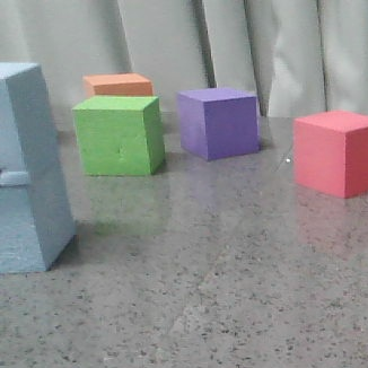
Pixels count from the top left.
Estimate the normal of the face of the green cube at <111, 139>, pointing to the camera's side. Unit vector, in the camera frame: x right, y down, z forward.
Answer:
x=-0.20, y=0.35, z=-0.92
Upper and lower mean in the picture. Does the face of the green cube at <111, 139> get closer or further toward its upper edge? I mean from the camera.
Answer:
closer
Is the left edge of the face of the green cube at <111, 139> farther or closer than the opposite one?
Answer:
farther
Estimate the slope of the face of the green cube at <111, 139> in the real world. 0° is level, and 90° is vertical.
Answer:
88 deg
